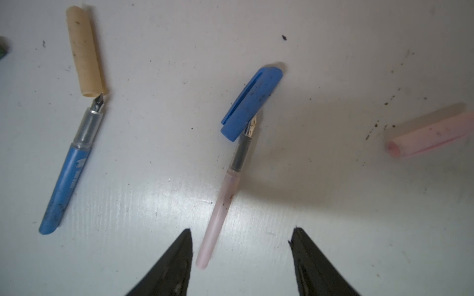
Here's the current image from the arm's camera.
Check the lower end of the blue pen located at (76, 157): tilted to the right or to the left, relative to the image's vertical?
to the left
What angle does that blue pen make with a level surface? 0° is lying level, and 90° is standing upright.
1°
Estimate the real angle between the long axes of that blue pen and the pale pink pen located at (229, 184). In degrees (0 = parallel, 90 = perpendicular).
9°
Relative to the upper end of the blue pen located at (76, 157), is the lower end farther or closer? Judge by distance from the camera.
farther
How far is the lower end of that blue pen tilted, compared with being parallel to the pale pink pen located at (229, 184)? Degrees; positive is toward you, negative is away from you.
-2
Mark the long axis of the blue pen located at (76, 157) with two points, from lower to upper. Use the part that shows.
(45, 234) and (102, 94)
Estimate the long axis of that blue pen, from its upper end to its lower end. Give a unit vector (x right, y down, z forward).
x=-0.47, y=0.87, z=0.14
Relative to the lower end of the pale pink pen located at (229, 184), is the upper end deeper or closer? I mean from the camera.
closer
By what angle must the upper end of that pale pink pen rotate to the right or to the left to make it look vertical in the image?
turn it 20° to the left
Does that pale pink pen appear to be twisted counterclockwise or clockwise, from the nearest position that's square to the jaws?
clockwise
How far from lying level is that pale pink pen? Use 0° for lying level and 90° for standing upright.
4°
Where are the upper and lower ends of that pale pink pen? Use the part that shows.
(254, 115) and (200, 268)
